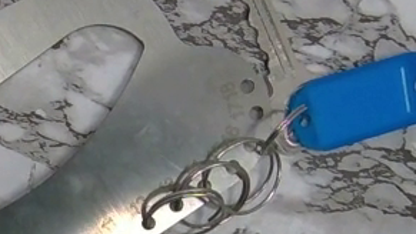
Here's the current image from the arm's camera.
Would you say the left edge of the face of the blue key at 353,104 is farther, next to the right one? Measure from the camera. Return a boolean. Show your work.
Normal (right, down, forward): x=0.44, y=-0.04, z=-0.90
Result: False
